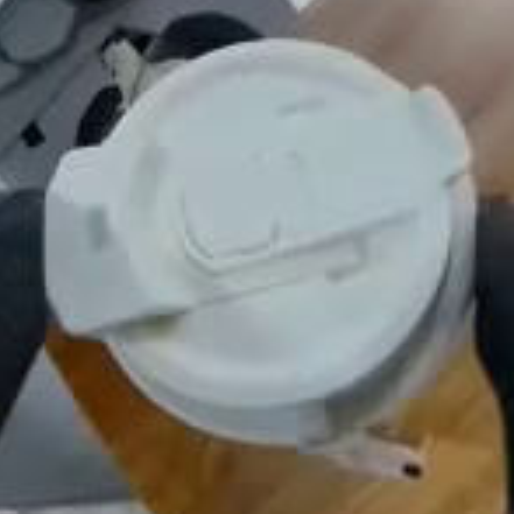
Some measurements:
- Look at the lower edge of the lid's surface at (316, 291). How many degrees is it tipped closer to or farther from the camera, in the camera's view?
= 0 degrees
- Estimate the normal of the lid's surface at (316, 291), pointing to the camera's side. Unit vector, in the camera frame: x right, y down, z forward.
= (-0.13, -0.07, -0.99)
